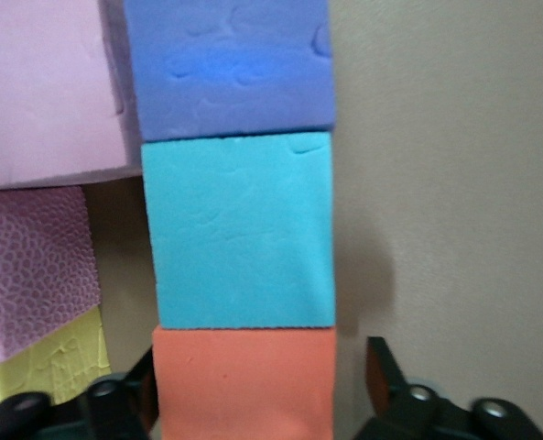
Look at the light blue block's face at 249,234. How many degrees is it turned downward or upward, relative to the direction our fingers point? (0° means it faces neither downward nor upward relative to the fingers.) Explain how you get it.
Normal (right, down, forward): [-0.13, 0.13, -0.98]
Fingers: [0.07, -0.08, 0.99]
Result: 3 degrees down
